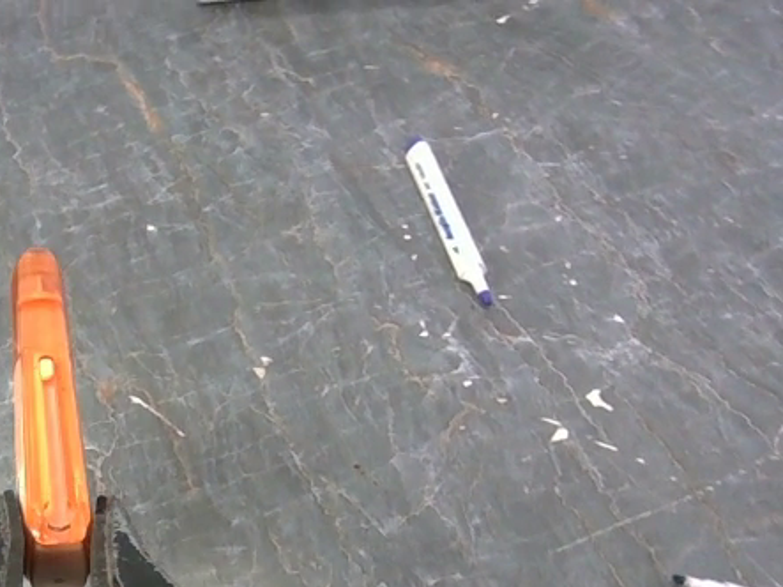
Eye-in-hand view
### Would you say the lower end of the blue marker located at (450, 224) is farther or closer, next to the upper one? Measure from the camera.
closer

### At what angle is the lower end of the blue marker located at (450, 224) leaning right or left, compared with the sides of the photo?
24 degrees right

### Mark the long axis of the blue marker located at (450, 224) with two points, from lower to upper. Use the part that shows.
(488, 307) and (411, 140)

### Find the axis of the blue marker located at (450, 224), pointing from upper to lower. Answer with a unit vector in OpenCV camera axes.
(0.30, 0.78, -0.55)

